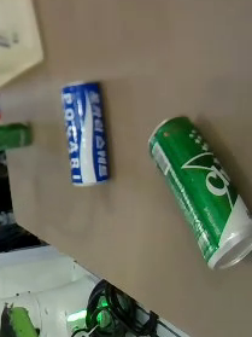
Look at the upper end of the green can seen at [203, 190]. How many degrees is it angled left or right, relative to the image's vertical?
27 degrees left
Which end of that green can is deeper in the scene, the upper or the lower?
The upper end
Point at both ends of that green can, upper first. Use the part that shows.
[165, 121] and [236, 262]
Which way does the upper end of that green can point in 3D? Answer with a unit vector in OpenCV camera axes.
[-0.37, -0.75, 0.55]
